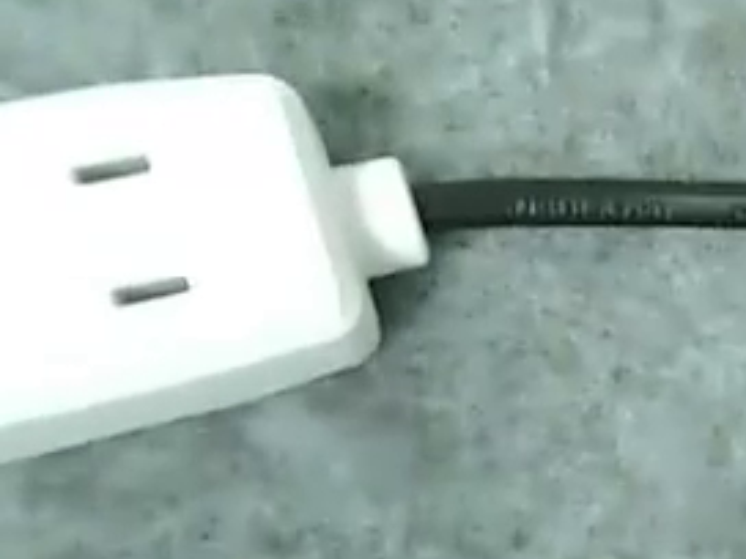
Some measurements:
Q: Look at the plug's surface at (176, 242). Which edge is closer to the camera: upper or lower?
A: The lower edge.
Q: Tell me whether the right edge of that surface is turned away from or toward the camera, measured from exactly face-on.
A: Toward the camera.
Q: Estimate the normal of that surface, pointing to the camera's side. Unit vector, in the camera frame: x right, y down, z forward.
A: x=-0.07, y=-0.20, z=-0.98
